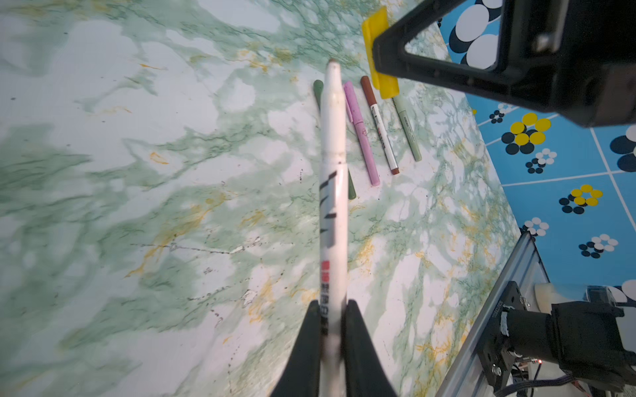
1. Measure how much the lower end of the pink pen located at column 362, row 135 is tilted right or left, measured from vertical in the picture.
Right by 17 deg
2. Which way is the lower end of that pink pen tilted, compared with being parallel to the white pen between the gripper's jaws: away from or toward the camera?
Toward
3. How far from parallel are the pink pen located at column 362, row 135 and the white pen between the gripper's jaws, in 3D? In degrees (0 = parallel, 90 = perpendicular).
21 deg
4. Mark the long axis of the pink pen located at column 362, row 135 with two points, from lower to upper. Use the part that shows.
column 377, row 185 and column 345, row 82
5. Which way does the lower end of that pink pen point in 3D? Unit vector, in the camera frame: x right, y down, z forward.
[0.29, 0.96, -0.05]
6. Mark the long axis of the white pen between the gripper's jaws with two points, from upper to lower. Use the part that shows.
column 334, row 59 and column 333, row 396
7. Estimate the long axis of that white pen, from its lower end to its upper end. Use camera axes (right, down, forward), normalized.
[0.00, -0.98, -0.18]
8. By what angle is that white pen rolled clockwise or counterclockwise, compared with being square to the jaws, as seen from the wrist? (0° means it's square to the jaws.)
0 deg
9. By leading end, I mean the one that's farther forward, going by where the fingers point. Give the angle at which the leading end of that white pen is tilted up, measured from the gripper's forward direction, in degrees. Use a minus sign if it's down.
70
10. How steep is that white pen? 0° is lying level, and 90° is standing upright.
21 deg
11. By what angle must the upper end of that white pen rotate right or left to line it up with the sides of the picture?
0 deg
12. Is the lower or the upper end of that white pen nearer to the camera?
Upper
